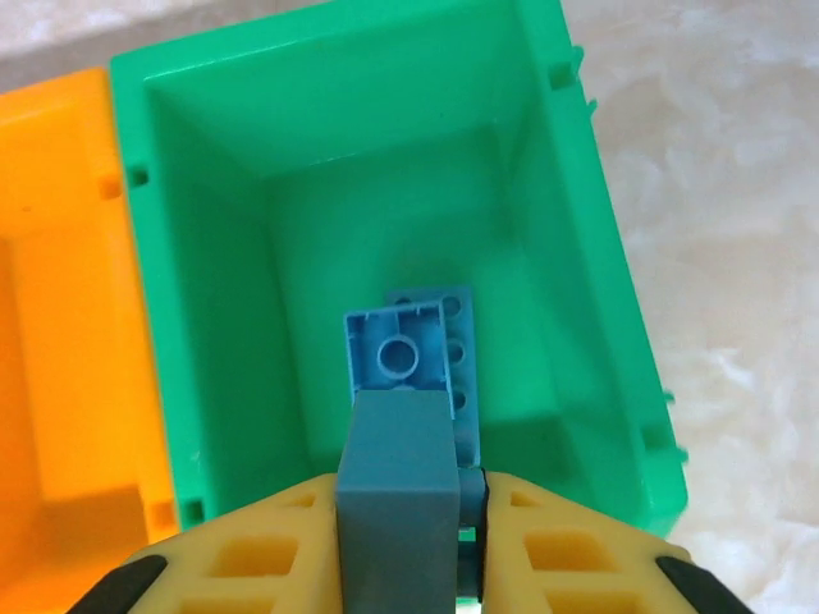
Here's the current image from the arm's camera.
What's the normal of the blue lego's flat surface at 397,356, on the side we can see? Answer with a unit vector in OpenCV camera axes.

x=-0.03, y=-0.13, z=-0.99

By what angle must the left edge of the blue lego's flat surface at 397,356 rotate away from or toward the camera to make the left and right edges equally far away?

Turn it 3° toward the camera

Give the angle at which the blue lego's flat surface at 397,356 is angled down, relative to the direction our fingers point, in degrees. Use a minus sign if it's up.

-33

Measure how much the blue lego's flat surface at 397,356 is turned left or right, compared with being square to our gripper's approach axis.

2° left

